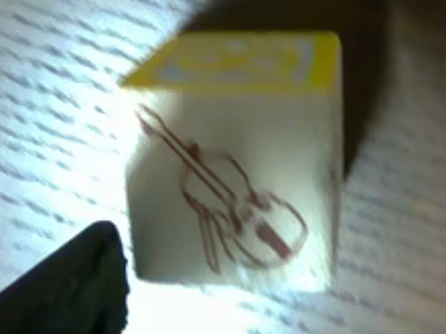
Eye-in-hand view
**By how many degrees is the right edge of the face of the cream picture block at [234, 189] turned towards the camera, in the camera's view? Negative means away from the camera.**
9

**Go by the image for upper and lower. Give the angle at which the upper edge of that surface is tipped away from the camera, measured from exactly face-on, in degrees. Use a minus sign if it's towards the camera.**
-23

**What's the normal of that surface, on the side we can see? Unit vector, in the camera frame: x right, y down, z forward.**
[-0.17, 0.35, -0.92]

